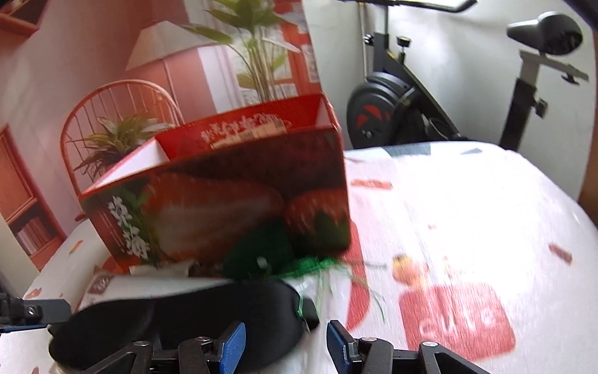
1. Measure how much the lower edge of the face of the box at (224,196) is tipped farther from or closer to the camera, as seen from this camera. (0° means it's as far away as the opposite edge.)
Farther by 29 deg.
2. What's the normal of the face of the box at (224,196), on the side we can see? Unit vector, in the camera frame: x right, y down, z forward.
[-0.05, 0.44, -0.90]
